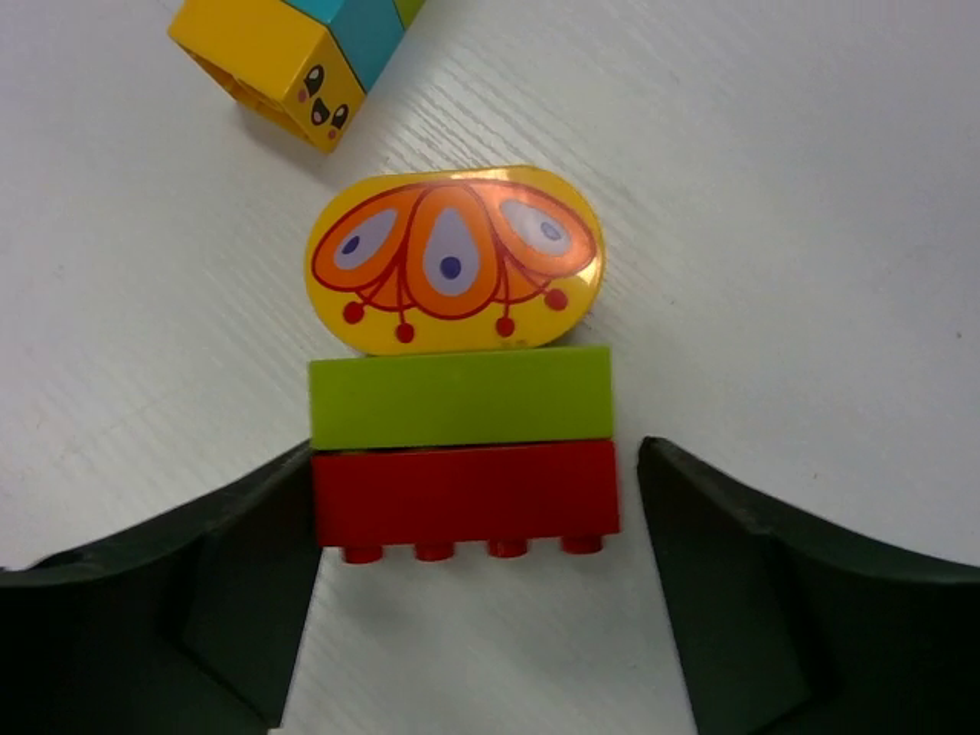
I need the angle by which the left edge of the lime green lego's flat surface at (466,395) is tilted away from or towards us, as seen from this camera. Away by 6 degrees.
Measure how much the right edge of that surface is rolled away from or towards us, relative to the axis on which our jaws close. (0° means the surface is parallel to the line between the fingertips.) Towards by 3 degrees.
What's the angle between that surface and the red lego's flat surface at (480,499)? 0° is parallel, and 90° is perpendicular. 2 degrees.
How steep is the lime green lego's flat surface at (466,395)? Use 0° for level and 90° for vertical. 1 degree.
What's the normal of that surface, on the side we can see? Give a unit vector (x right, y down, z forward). x=-0.06, y=-0.03, z=-1.00
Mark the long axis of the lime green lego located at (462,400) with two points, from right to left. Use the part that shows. (612,395) and (310,405)
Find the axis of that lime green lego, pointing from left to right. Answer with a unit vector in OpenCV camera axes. x=1.00, y=-0.04, z=-0.06
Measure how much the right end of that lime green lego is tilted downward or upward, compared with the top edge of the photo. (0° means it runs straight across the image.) Up by 2 degrees.
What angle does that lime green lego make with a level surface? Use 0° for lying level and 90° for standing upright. 0 degrees.
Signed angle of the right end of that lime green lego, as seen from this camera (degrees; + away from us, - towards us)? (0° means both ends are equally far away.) -7
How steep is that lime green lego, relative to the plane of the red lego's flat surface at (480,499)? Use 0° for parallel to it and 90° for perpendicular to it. 0 degrees.
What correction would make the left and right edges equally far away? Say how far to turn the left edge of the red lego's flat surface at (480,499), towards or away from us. Turn it towards us by 4 degrees.
